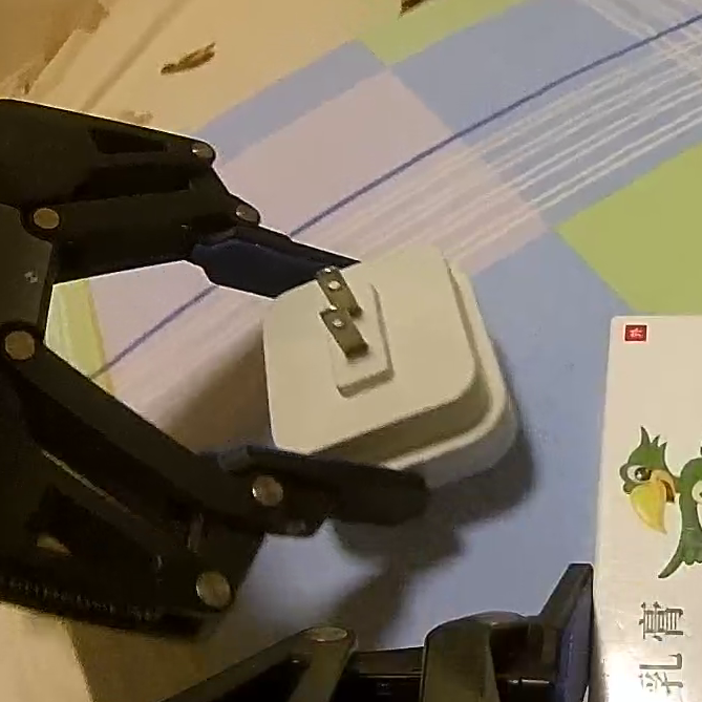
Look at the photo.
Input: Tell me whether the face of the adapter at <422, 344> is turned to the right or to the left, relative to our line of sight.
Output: Left
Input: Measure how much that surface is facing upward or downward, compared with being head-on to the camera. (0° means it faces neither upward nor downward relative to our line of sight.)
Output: 37° up
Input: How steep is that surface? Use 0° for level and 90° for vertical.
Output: 5°
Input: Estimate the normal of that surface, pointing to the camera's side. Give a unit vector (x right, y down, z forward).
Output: [-0.32, -0.58, -0.75]
